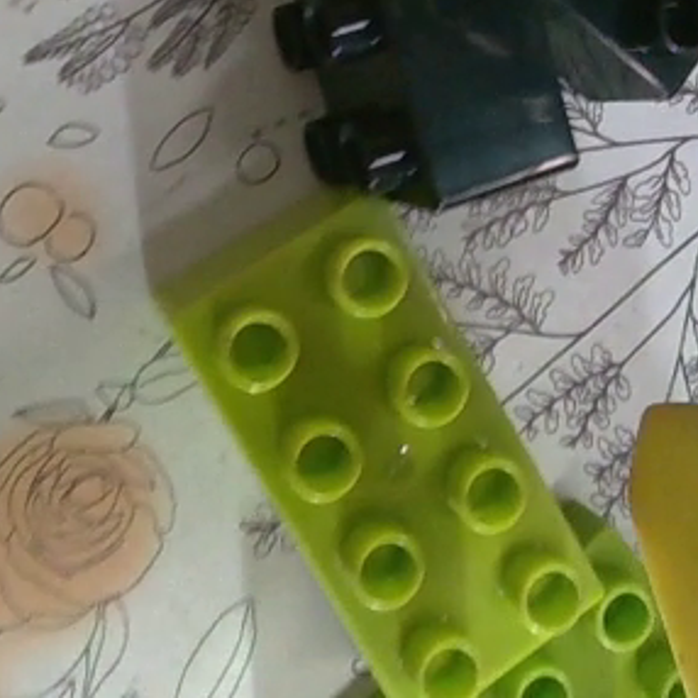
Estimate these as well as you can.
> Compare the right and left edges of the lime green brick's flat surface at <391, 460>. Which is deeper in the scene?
Right
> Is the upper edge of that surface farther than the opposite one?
No
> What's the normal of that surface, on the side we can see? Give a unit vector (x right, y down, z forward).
x=0.32, y=0.22, z=-0.92
